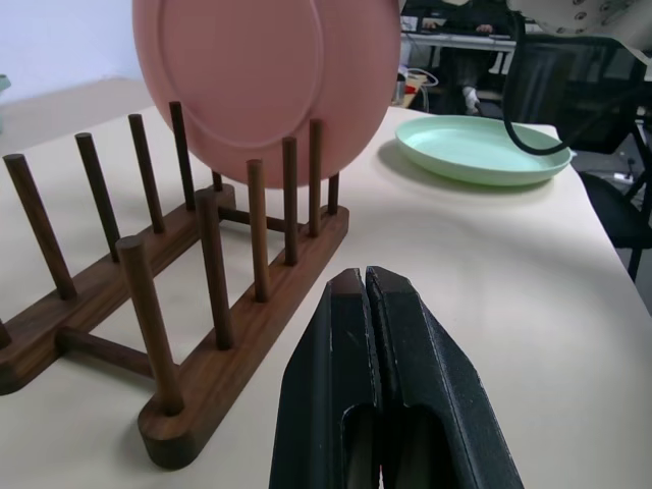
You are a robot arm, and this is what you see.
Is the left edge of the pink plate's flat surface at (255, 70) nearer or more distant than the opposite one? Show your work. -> Normal (right, down, forward): [-0.35, 0.51, -0.78]
Result: more distant
